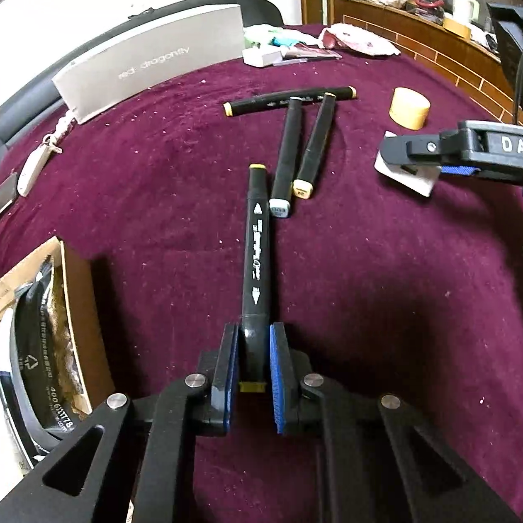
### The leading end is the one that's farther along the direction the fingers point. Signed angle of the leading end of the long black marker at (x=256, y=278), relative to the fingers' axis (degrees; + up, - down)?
50

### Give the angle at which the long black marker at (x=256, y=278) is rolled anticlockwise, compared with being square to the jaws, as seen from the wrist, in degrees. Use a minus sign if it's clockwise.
-2

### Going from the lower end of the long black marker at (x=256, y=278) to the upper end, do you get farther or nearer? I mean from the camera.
Farther

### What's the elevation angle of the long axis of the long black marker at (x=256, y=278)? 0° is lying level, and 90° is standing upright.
0°

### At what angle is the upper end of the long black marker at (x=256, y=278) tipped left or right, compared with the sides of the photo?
Right by 1°

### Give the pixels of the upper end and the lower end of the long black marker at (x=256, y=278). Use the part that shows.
(x=258, y=164) and (x=253, y=392)

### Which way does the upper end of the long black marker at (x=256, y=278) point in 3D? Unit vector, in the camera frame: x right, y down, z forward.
(0.01, -0.90, 0.44)

